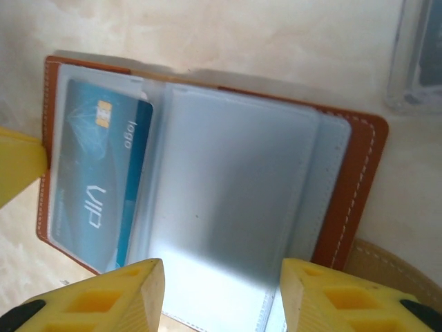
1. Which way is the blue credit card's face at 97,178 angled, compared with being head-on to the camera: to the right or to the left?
left
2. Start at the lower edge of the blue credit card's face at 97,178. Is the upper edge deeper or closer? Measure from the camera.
closer
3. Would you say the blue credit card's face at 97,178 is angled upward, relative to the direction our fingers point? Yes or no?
yes
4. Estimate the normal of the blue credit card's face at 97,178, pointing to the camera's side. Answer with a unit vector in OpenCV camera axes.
x=-0.43, y=0.11, z=-0.90
